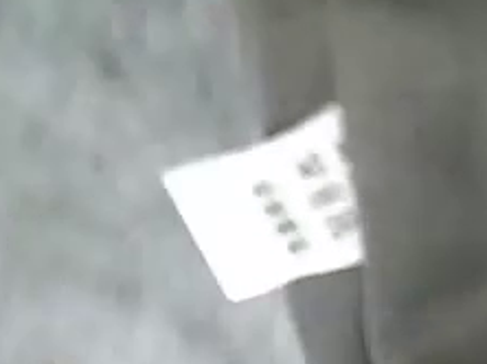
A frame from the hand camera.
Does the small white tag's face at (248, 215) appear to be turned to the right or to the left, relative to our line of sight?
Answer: To the left
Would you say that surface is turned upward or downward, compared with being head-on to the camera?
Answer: Downward
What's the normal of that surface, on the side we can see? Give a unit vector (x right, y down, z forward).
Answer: (-0.36, 0.61, -0.71)
